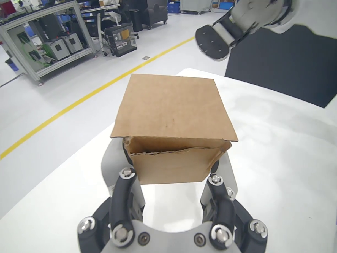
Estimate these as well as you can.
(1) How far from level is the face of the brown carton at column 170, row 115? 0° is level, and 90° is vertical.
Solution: 8 deg
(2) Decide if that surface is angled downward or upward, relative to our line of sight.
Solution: up
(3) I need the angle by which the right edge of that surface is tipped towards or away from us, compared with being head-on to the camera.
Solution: 5 deg away
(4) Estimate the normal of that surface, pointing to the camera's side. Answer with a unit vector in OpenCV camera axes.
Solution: x=0.05, y=-0.69, z=-0.72
